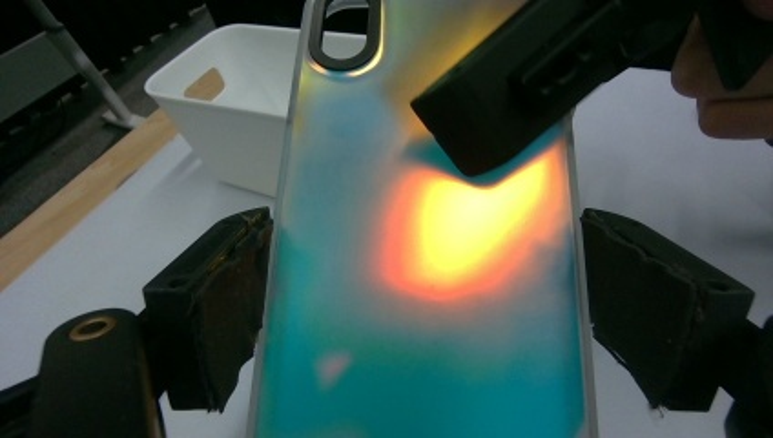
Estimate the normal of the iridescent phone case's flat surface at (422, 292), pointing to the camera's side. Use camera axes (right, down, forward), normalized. (-0.04, -0.33, -0.94)
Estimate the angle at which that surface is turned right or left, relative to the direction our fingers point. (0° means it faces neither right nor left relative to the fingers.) Left by 3°
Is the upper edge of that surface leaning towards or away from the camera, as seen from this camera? Away
